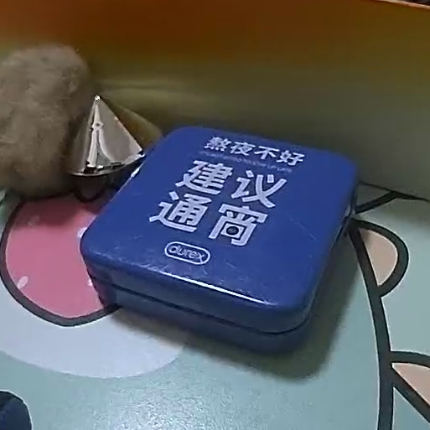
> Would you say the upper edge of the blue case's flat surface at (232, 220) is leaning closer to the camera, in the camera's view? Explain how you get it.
Normal (right, down, forward): [-0.09, -0.72, -0.69]
Result: No
